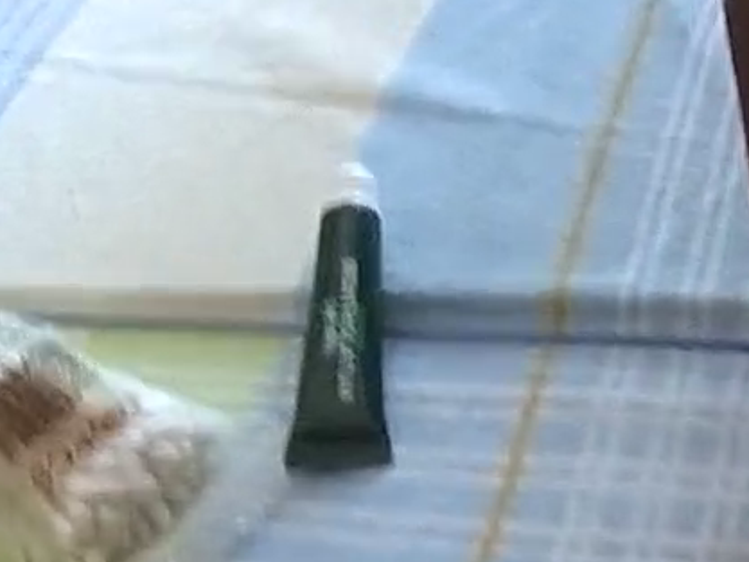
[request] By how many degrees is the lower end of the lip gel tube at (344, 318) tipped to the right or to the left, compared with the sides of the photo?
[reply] to the left by 4°
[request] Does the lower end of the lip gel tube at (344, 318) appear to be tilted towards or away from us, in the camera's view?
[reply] towards us
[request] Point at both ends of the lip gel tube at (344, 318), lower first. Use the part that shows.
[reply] (334, 471) and (356, 165)
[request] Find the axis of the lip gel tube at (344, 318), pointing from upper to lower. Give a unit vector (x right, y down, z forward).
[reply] x=-0.05, y=0.81, z=-0.58
